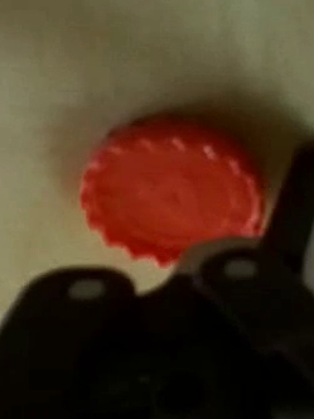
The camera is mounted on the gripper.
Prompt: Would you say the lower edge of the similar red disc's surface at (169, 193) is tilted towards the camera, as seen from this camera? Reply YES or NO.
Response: NO

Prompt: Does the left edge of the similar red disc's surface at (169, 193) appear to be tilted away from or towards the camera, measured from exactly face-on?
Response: Away

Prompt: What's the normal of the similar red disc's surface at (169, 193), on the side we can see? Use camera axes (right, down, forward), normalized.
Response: [-0.14, 0.72, -0.68]

